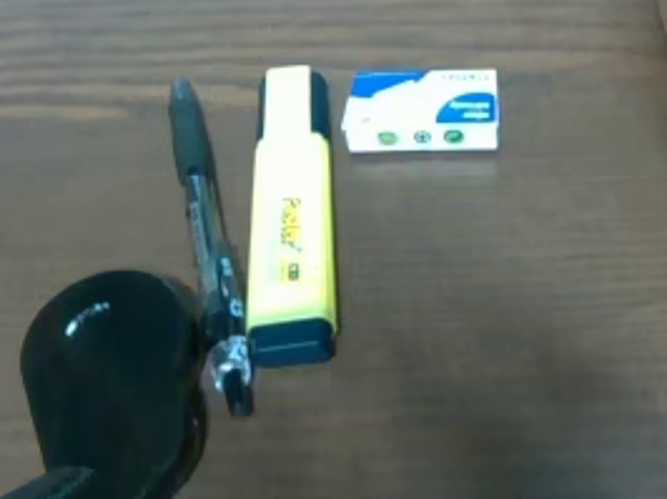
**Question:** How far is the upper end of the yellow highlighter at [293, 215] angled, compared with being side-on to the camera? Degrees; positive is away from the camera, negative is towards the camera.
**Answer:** 40

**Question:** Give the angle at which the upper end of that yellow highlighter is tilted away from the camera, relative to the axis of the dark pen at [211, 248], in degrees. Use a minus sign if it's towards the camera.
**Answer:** -4

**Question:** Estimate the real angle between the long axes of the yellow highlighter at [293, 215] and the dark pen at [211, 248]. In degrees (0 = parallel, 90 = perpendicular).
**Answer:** 12°

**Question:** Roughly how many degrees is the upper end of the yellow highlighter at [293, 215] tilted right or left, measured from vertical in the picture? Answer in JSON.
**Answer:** {"direction": "right", "degrees": 1}

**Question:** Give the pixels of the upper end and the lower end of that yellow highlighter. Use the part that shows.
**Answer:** [295, 65] and [292, 364]

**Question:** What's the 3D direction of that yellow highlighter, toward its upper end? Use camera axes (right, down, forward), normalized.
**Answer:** x=-0.02, y=-0.81, z=0.59

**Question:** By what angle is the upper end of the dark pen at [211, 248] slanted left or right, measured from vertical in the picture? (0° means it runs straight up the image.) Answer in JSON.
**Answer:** {"direction": "left", "degrees": 10}

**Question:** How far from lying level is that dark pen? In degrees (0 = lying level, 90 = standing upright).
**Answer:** 1°

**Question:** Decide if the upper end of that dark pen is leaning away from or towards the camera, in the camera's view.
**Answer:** Away

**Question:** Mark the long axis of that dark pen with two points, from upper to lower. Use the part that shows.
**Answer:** [181, 78] and [242, 416]

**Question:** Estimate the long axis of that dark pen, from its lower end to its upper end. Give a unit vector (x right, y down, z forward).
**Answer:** x=-0.22, y=-0.74, z=0.63

